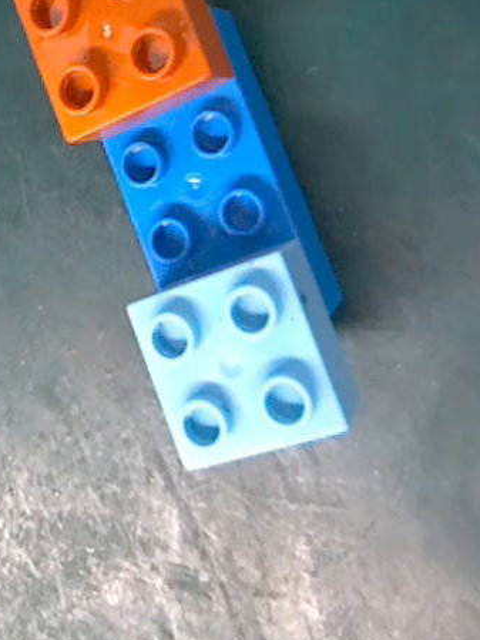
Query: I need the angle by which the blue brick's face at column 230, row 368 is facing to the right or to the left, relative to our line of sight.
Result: 8° left
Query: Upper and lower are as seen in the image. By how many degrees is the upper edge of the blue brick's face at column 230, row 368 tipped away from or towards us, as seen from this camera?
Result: 10° towards
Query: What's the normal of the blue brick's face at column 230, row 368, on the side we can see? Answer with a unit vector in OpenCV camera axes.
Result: (-0.12, 0.12, -0.98)
